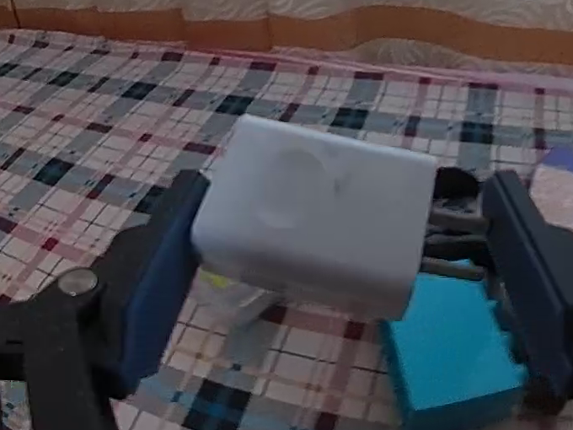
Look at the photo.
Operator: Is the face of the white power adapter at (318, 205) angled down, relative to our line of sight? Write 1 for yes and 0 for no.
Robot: 0
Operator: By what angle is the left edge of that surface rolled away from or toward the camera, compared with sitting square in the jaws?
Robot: 2 degrees toward the camera.
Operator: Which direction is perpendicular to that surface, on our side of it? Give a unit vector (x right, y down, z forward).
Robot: (-0.04, -0.41, -0.91)
